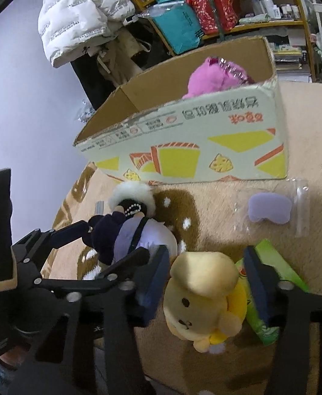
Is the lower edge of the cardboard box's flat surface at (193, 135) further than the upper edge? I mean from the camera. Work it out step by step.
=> Normal (right, down, forward): (-0.27, 0.89, -0.38)
Result: yes
